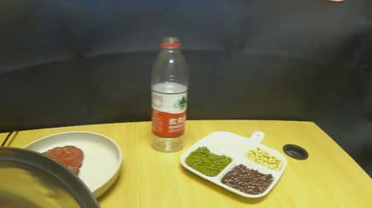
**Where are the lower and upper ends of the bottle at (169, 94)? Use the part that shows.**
(166, 151) and (171, 37)

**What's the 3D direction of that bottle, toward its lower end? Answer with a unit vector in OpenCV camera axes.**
(-0.07, 0.98, 0.19)

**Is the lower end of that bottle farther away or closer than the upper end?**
farther away

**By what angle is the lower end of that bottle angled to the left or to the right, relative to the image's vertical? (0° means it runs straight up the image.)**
3 deg left

